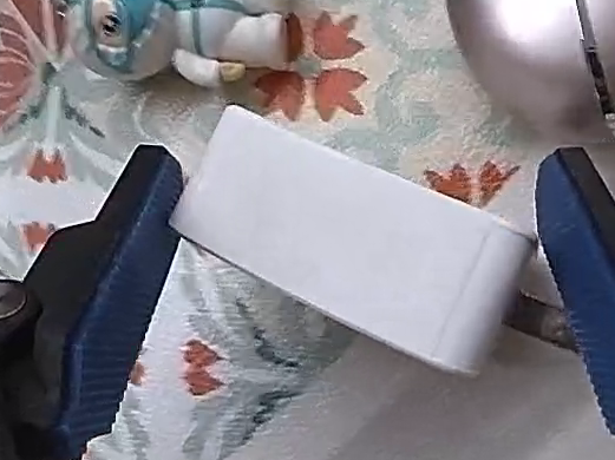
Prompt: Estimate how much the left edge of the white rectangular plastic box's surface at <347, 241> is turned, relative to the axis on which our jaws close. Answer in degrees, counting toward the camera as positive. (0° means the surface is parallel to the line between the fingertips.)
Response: -19

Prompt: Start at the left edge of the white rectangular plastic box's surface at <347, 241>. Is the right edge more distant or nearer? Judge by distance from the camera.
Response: nearer

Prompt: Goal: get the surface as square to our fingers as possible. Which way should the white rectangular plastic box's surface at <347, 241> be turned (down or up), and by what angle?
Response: turn it down by 38°

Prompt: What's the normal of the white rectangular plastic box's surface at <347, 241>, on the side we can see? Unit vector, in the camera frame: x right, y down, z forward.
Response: [-0.38, -0.05, -0.92]

